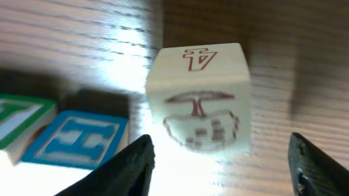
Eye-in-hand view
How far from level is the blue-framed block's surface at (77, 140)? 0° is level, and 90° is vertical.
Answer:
89 deg
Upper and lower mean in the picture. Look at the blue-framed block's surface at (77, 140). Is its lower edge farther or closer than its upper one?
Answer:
closer
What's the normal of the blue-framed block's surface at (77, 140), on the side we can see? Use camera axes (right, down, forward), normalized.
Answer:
(0.14, -0.81, -0.57)
